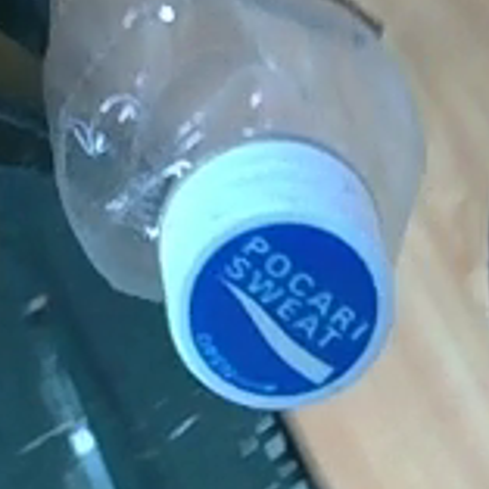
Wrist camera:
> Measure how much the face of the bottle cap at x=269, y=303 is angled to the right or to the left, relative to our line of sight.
right by 7°
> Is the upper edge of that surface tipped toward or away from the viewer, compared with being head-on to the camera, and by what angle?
toward by 21°
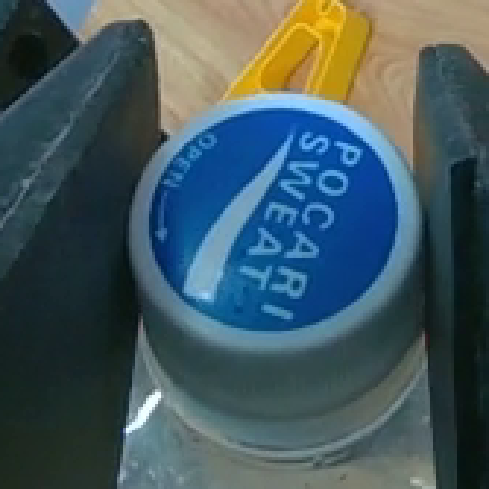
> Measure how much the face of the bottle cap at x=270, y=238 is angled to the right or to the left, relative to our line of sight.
left by 7°
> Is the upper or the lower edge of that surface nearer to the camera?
lower
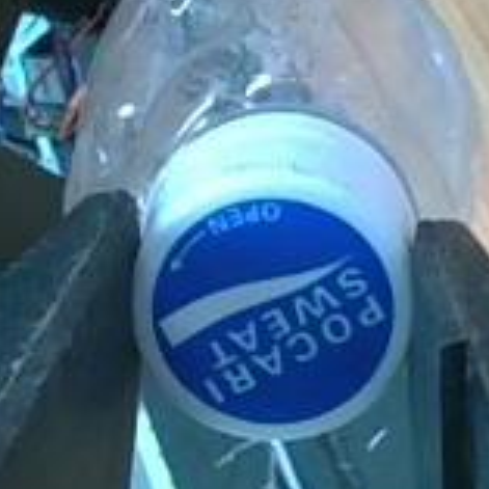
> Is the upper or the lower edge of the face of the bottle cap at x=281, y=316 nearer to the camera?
upper
